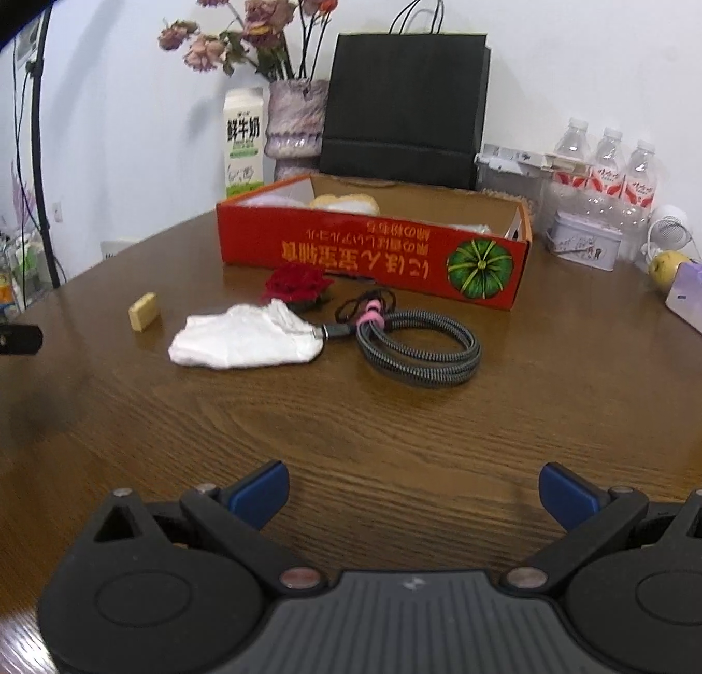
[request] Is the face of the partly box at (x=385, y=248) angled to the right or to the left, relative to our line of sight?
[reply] left
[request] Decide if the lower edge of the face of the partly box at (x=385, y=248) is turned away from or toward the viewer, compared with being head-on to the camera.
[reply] away
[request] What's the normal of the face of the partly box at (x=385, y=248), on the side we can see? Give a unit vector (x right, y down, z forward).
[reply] (-0.36, 0.52, -0.77)
